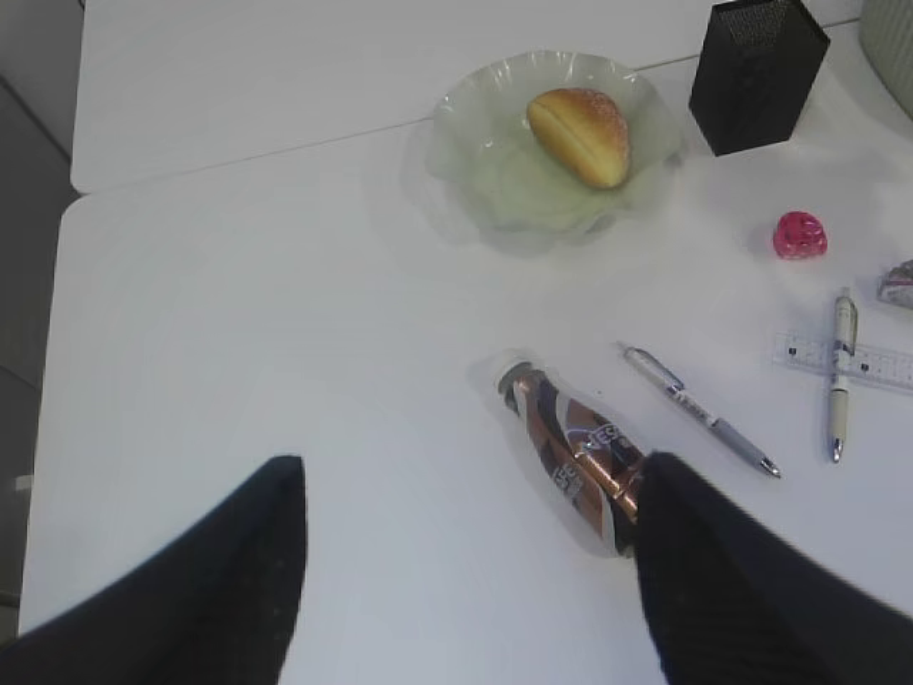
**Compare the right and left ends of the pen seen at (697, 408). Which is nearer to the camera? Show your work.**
Ends: right (778, 478); left (623, 345)
Axis, left to right (right, down, forward): [0.63, 0.64, -0.44]
Result: Right

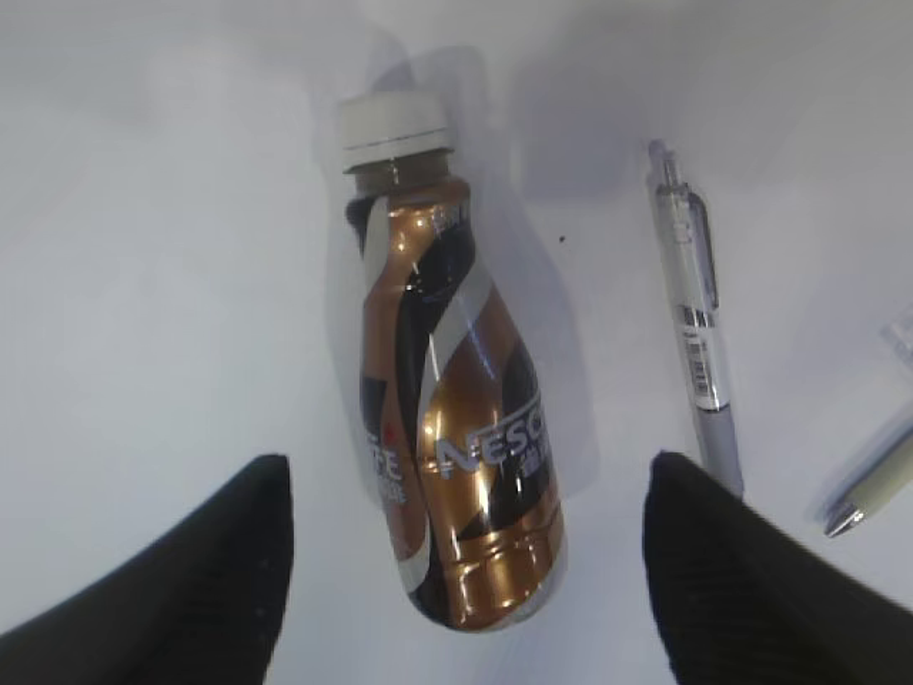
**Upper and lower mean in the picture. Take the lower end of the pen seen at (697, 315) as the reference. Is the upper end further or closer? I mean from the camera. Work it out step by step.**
Ends: upper (667, 138); lower (728, 496)
Axis, lower to upper (right, down, forward): [-0.25, -0.91, -0.31]
Result: Closer

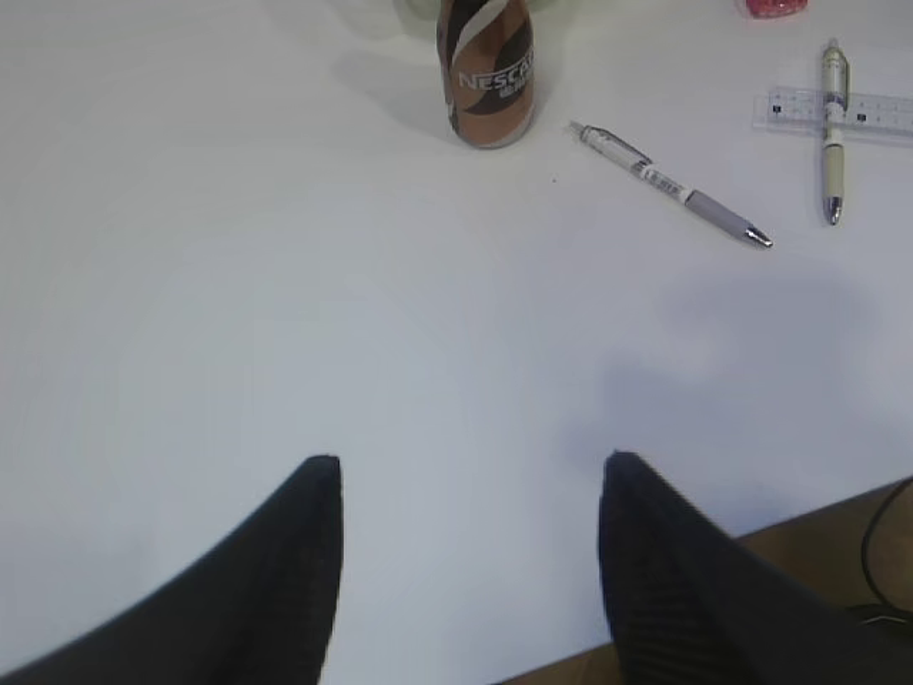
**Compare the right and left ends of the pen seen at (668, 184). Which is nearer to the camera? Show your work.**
Ends: right (770, 248); left (572, 122)
Axis, left to right (right, down, forward): [0.70, 0.61, -0.37]
Result: Right

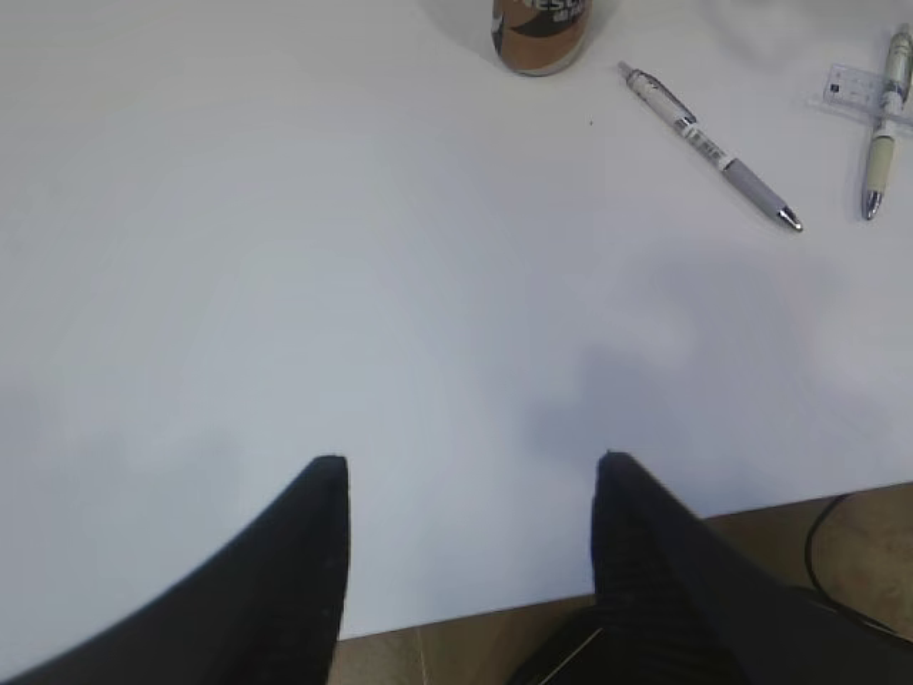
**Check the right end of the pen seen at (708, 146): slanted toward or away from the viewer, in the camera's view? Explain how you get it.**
Ends: right (799, 231); left (620, 62)
Axis, left to right (right, down, forward): [0.60, 0.75, -0.28]
Result: Toward

